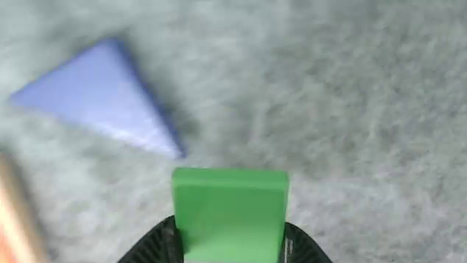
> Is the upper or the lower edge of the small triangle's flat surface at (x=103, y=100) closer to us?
Upper.
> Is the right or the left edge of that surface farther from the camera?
Left.
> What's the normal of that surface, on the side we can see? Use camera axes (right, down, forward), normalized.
x=-0.09, y=0.36, z=-0.93
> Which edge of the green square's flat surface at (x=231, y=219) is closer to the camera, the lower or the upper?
Upper.
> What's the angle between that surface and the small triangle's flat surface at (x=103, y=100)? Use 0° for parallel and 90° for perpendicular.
5 degrees.
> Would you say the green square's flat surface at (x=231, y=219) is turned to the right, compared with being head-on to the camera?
Nope.
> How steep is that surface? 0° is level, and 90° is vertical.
5 degrees.
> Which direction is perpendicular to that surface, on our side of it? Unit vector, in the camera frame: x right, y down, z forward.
x=-0.13, y=0.42, z=-0.90
